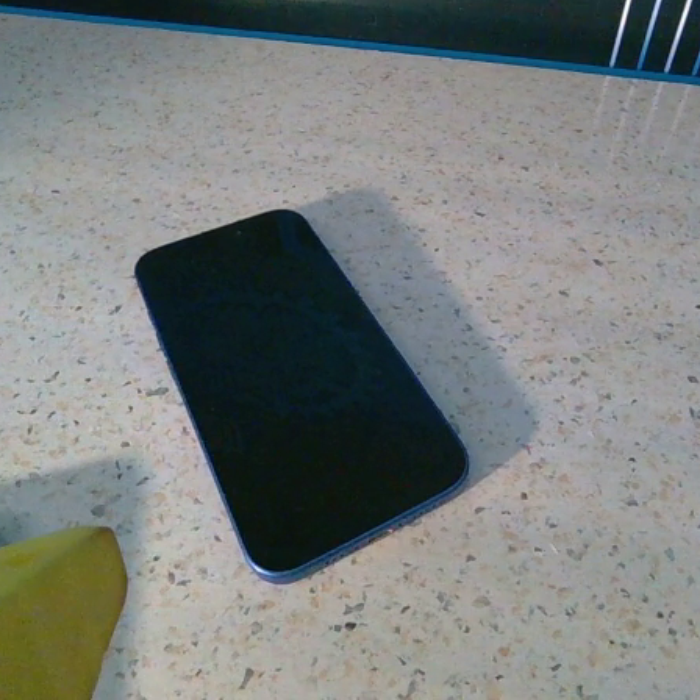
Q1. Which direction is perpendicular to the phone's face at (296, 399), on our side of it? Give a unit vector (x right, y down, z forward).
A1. x=-0.06, y=-0.64, z=-0.77

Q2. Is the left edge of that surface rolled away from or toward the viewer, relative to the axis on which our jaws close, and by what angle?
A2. Toward by 2 degrees.

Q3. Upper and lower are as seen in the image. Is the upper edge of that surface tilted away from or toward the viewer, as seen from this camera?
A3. Away.

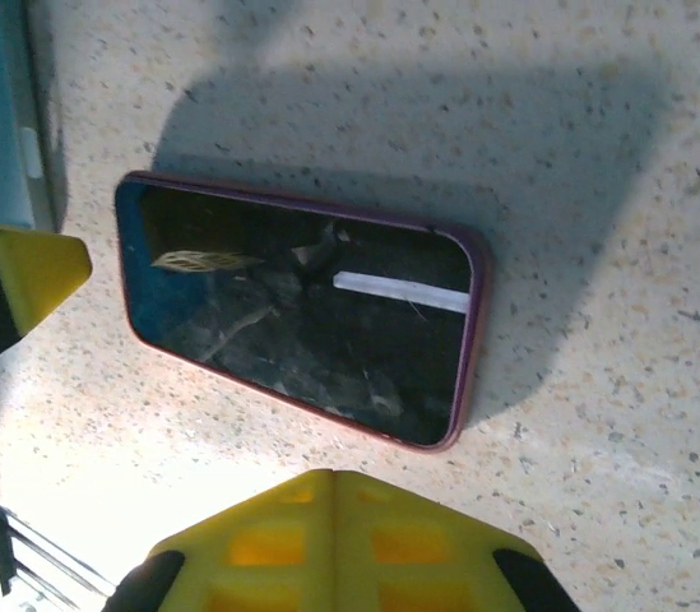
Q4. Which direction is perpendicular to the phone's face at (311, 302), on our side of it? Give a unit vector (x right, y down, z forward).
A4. x=-0.48, y=0.22, z=-0.85

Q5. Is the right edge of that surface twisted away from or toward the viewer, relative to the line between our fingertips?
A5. Toward.

